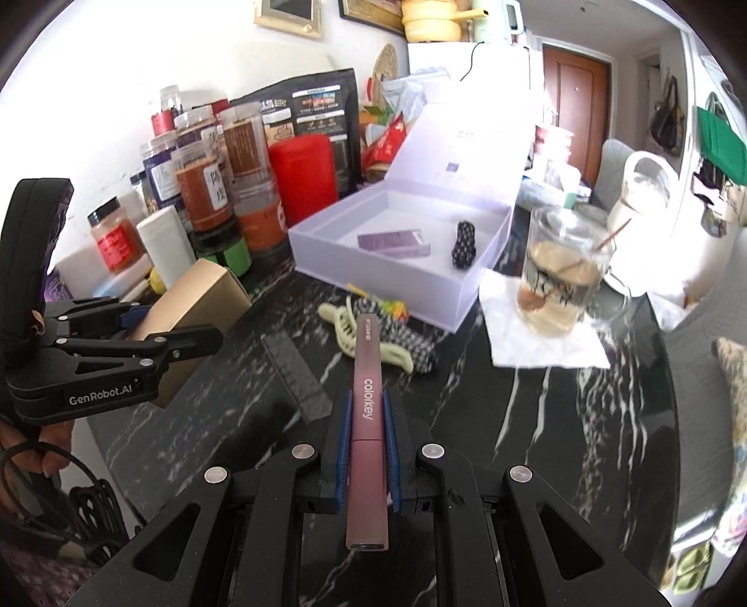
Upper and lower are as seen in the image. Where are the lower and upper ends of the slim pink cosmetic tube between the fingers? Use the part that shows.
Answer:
column 366, row 550 and column 369, row 314
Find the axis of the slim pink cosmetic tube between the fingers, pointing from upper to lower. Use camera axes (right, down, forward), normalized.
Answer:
(0.01, 0.44, -0.90)
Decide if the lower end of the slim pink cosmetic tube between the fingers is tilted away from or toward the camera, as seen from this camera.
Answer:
Toward the camera
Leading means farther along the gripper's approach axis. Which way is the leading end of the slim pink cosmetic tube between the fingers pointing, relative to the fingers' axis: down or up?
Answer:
Up
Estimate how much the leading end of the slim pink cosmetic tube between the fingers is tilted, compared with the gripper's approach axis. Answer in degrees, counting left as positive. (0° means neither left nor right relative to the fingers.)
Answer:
-1
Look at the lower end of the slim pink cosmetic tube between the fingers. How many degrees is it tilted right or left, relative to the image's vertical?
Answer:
Left by 1°
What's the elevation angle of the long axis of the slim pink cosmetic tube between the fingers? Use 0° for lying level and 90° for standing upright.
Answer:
15°
